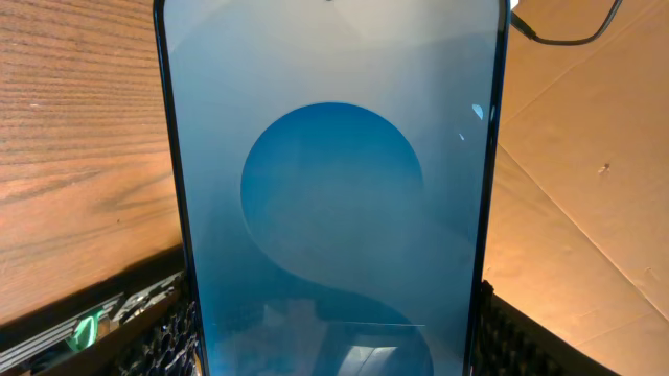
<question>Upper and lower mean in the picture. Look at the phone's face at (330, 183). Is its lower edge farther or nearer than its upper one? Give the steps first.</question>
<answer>Normal (right, down, forward): [0.00, 0.28, -0.96]
Result: Farther.</answer>
